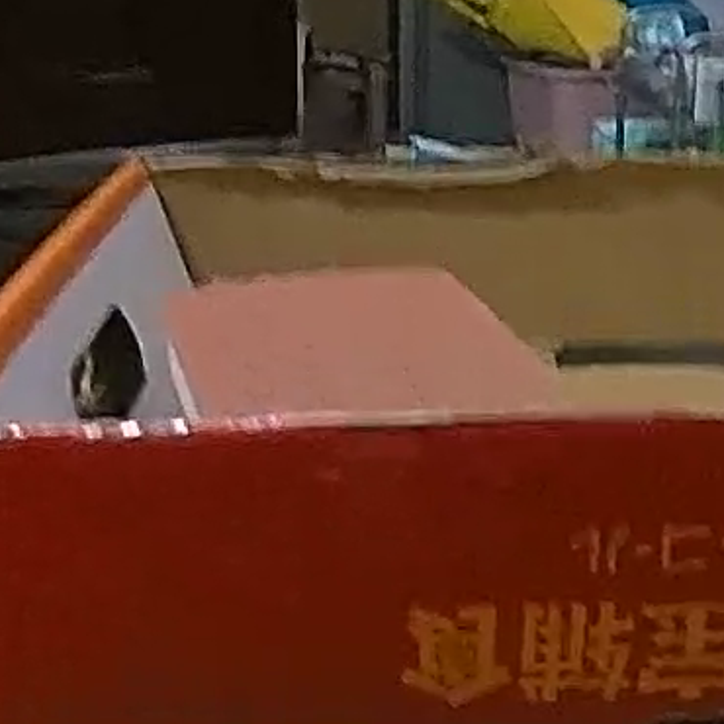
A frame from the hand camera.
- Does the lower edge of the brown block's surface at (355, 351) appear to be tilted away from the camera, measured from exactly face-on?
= Nope.
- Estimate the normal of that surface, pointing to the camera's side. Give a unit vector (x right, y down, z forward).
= x=-0.03, y=-0.93, z=-0.37
